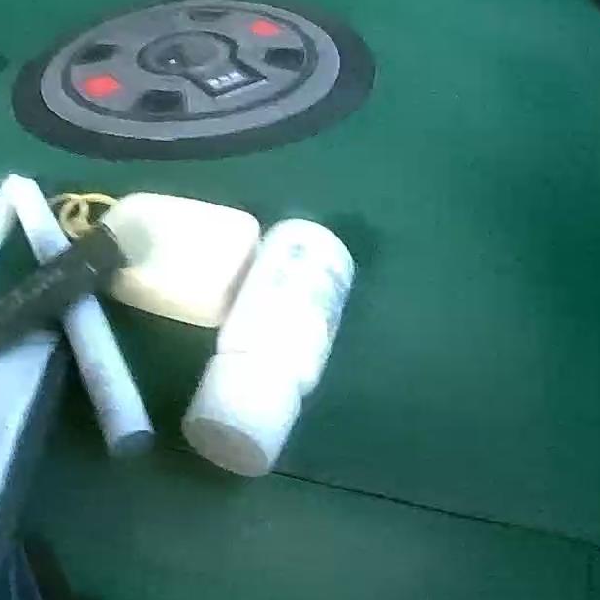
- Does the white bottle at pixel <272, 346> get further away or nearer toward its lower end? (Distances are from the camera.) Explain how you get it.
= Ends: lower <219, 466>; upper <315, 223>
Axis, upper to lower (right, down, forward): x=-0.30, y=0.77, z=-0.57
Result: nearer
